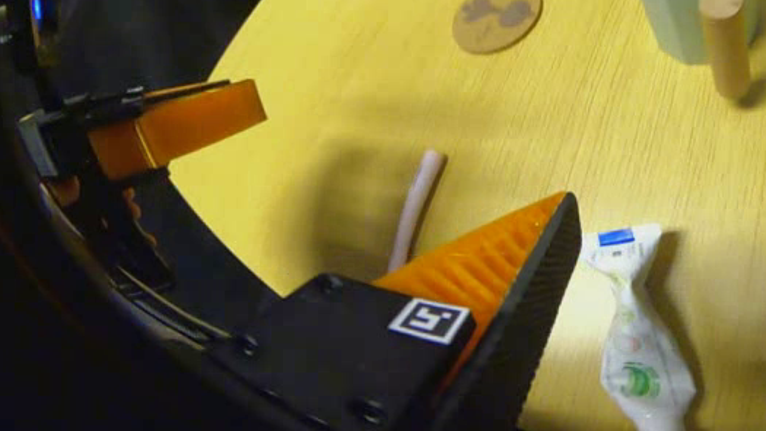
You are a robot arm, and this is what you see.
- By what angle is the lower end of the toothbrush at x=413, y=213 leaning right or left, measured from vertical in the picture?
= 19° left.
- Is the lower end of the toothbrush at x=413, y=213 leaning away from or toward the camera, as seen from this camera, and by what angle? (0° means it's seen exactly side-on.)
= 0°.
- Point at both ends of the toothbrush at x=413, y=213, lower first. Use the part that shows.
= x=394, y=275 and x=436, y=150
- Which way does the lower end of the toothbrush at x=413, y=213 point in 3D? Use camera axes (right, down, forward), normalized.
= x=-0.36, y=0.93, z=0.04
